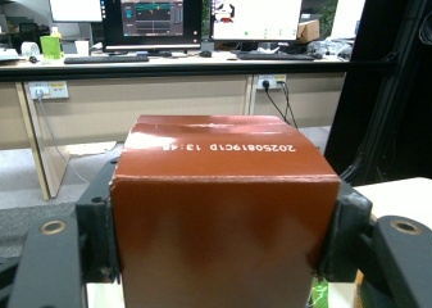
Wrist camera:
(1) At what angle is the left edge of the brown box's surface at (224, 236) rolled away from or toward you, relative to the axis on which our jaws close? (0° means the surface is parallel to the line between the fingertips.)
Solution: Toward me by 3°.
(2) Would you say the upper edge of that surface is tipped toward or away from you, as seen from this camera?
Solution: Toward me.
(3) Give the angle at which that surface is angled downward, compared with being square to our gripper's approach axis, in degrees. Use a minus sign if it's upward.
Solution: 6
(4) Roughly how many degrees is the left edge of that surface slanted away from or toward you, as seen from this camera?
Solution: Toward me by 12°.
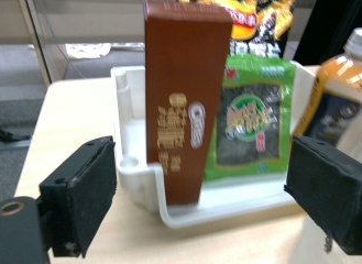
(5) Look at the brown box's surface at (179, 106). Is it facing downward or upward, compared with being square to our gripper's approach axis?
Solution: Downward.
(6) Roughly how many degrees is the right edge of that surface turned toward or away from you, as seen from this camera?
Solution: Away from me by 8°.
